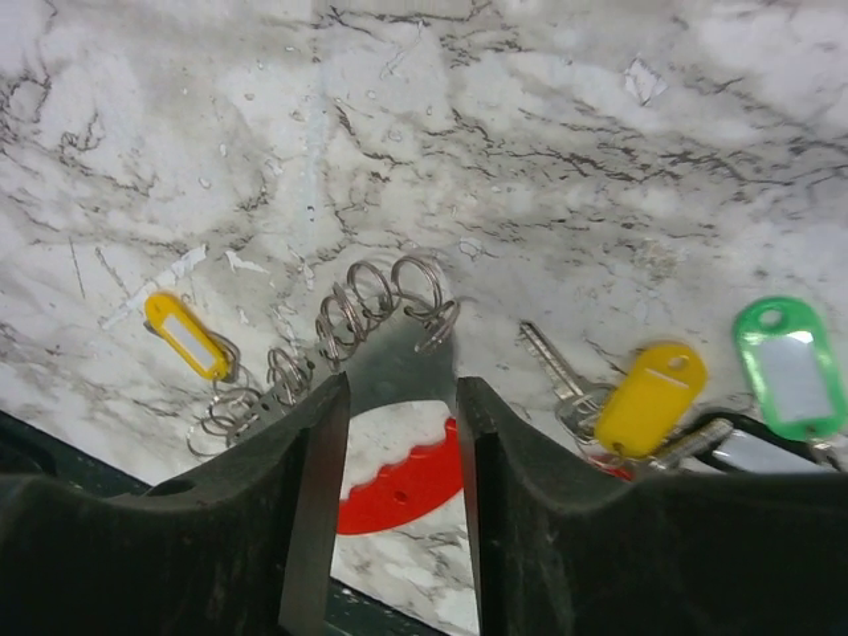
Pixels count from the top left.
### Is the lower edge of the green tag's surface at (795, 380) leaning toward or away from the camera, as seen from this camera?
away from the camera

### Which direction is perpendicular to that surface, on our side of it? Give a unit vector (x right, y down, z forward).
(-0.34, 0.41, -0.85)

